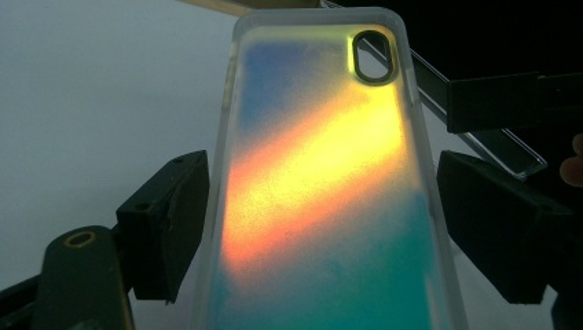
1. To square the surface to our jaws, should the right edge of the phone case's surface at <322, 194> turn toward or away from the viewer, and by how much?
Turn it 2 deg away from the viewer
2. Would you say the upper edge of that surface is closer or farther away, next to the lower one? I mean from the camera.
Farther away
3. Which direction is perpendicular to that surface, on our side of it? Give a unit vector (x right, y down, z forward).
x=-0.04, y=-0.46, z=-0.89
